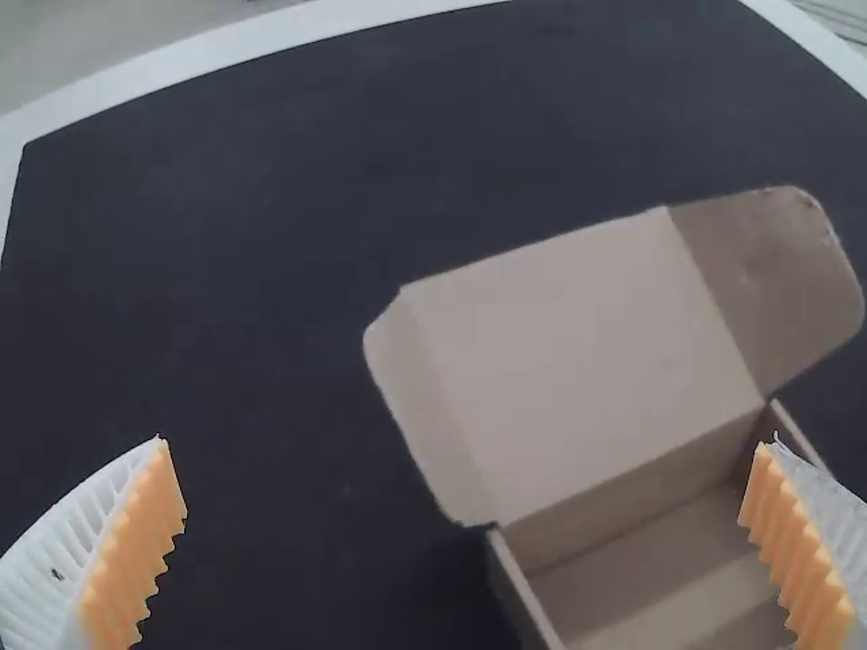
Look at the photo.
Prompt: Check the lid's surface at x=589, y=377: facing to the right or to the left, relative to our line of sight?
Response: to the right

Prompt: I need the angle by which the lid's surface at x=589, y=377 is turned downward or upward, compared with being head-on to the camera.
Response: 16 deg upward

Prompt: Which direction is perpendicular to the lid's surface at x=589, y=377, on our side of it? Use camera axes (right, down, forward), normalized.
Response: [0.09, -0.32, -0.94]

